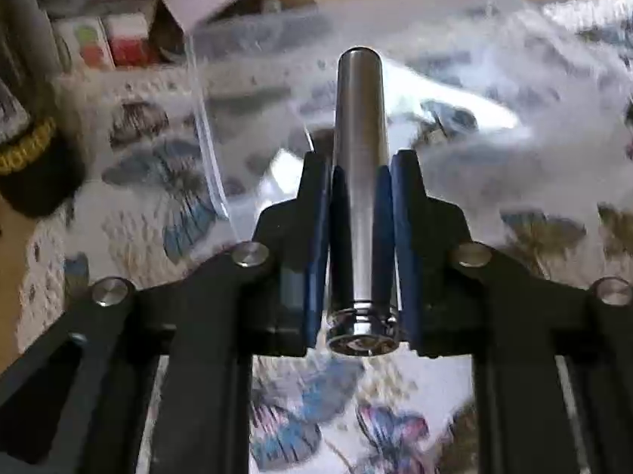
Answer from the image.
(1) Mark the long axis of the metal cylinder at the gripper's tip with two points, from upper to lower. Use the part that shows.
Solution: [362, 47] and [360, 355]
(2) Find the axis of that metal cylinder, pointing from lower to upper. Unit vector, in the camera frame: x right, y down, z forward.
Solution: (0.06, -0.94, 0.35)
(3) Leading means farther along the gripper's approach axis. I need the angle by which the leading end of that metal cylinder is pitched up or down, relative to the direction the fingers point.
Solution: up by 31°
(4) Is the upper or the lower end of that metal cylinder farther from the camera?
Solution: the upper end
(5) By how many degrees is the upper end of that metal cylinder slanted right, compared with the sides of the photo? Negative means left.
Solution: 0
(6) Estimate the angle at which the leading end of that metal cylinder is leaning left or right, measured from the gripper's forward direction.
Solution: right by 1°
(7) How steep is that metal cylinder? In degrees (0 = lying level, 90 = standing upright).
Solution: 13°
